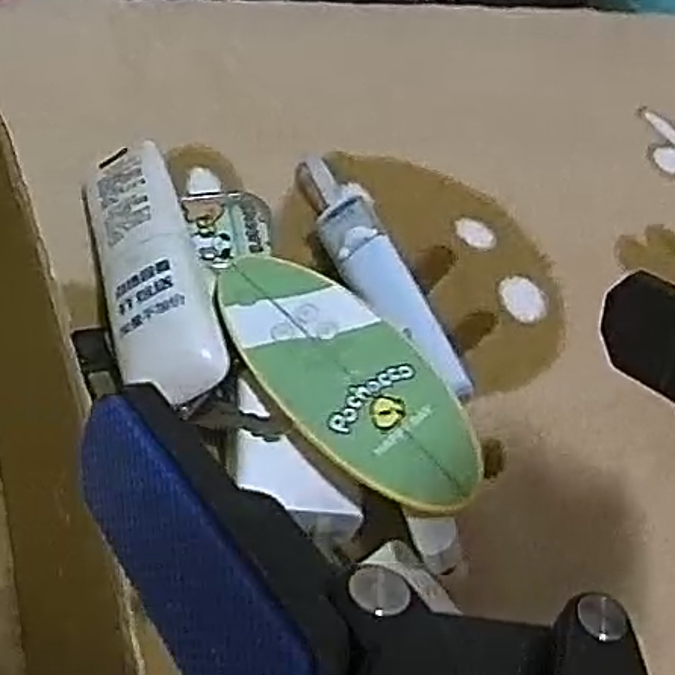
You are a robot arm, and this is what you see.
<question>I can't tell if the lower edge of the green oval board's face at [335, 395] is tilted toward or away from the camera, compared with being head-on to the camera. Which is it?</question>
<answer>toward the camera</answer>
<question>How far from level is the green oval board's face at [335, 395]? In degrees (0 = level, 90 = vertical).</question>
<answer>18°</answer>
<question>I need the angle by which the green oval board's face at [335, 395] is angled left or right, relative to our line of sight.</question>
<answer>right by 1°</answer>
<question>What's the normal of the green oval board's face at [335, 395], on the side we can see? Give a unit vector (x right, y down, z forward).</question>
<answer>[0.00, -0.61, -0.79]</answer>
